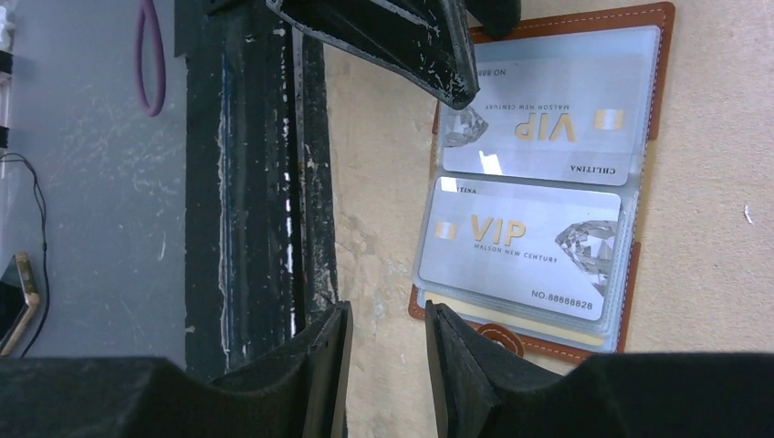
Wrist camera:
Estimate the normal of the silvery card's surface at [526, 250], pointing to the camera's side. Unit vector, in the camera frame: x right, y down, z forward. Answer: x=-0.52, y=-0.10, z=-0.85
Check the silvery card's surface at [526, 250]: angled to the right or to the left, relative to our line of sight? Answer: Left
